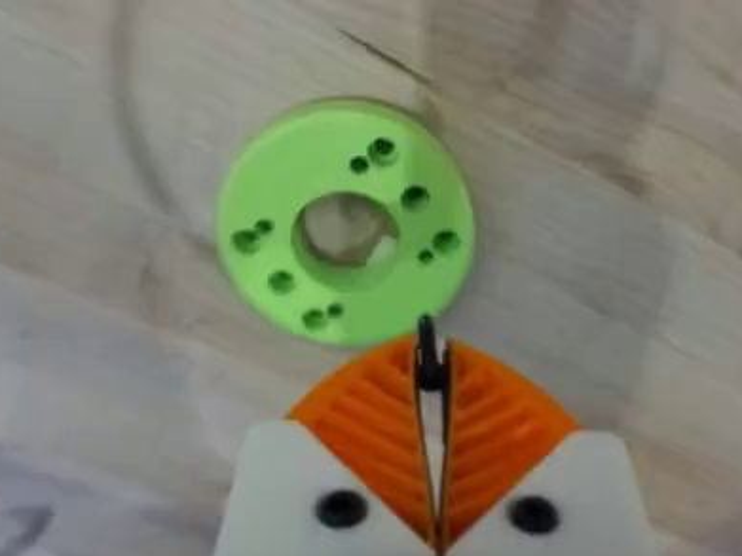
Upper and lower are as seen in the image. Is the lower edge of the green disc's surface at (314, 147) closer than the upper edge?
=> No.
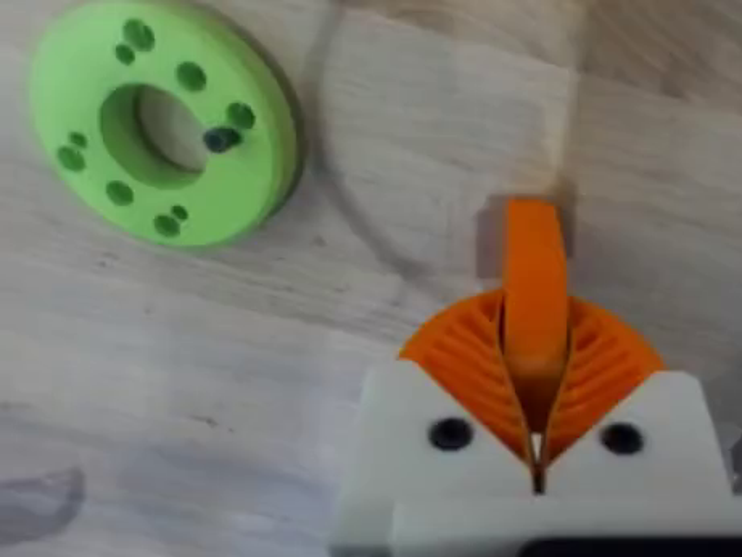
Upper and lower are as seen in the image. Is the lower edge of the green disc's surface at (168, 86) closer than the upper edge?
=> No.
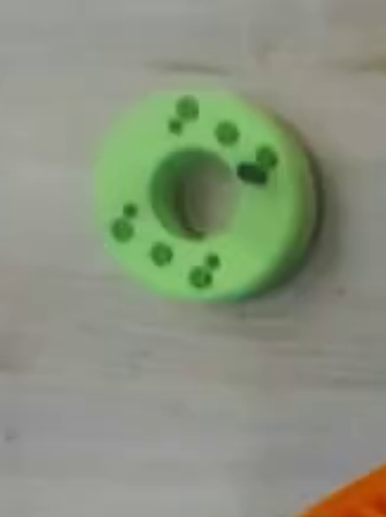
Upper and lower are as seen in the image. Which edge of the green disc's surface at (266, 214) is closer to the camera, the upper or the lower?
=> Lower.
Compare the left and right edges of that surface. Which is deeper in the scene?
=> Left.
